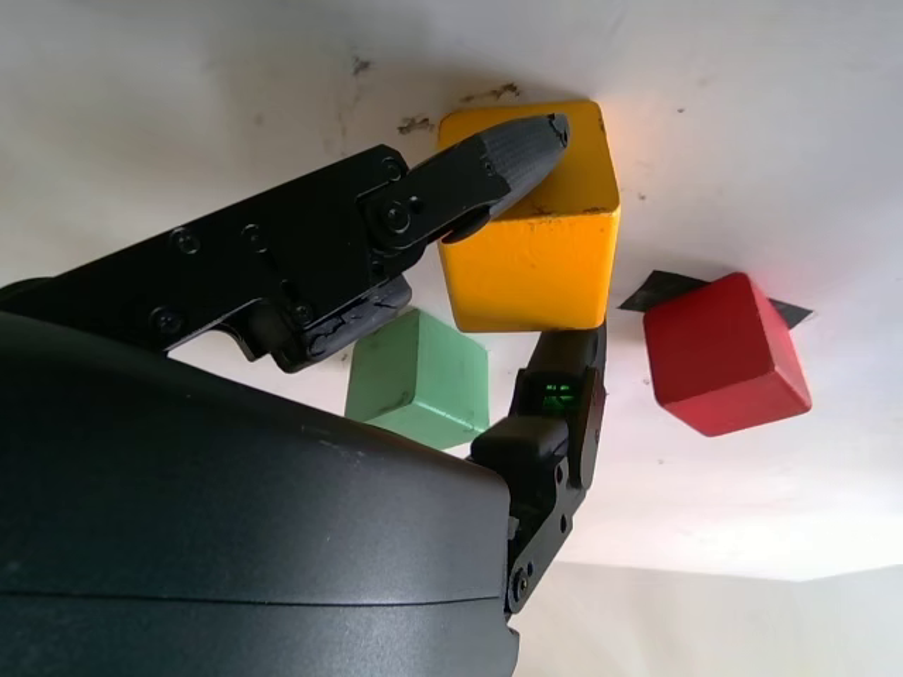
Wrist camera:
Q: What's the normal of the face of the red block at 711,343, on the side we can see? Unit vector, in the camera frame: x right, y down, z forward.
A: x=-0.69, y=-0.40, z=-0.60
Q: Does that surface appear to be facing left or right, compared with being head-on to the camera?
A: left
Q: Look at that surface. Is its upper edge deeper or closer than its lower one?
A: deeper
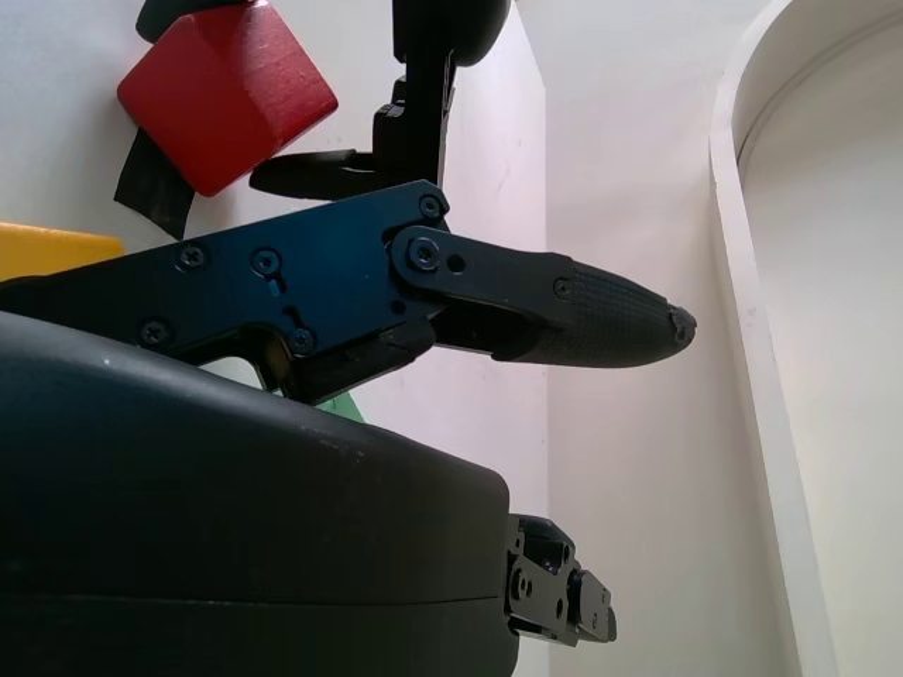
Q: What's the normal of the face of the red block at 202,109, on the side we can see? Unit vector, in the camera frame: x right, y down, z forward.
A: x=-0.17, y=0.67, z=-0.72
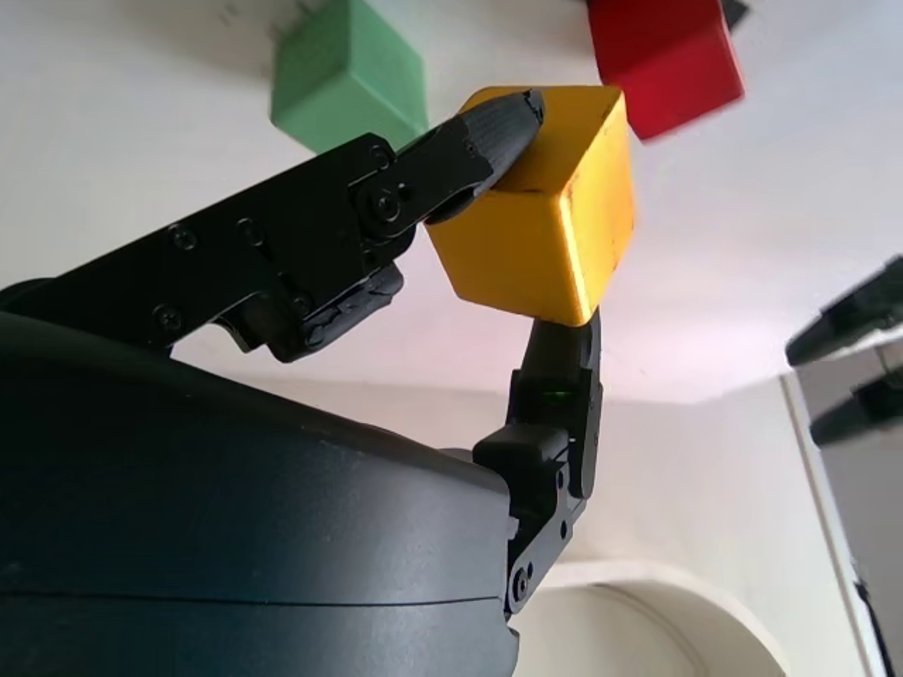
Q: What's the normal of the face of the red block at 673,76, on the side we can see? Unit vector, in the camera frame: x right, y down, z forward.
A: x=0.05, y=0.93, z=-0.36
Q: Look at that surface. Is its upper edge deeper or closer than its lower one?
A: closer
